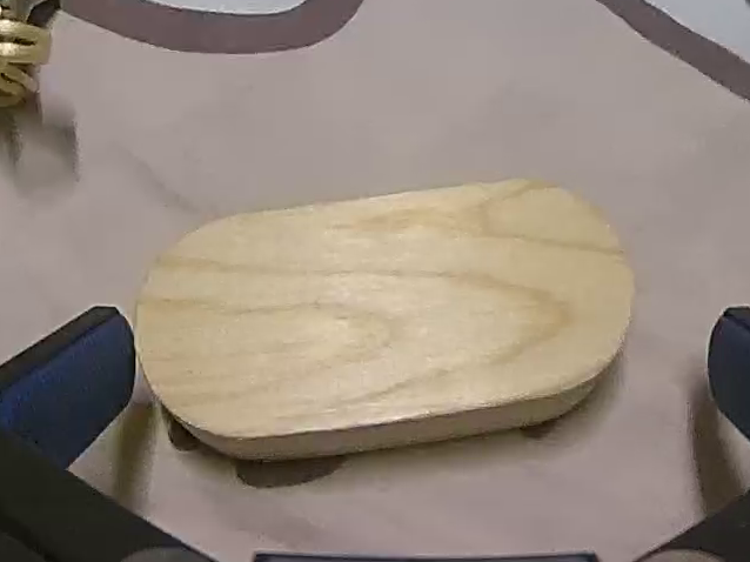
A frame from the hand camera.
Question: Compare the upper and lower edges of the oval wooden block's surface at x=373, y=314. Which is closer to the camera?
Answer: the lower edge

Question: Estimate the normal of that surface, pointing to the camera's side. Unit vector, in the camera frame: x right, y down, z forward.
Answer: [-0.02, -0.33, -0.94]

